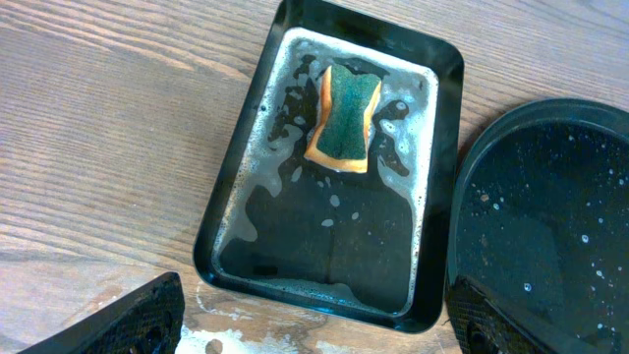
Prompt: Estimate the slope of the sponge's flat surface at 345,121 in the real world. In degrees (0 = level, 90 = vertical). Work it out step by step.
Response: Normal (right, down, forward): [0.13, -0.24, -0.96]
Up: [0.16, -0.31, -0.94]
Result: 4°

